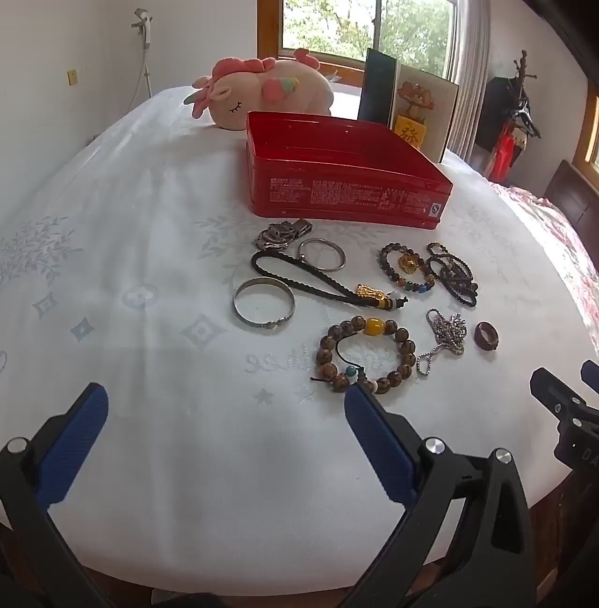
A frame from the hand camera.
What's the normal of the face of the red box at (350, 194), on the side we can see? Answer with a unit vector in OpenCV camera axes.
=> x=0.13, y=0.76, z=-0.63
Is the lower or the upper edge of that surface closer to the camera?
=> the upper edge
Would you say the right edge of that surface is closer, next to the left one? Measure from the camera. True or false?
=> false
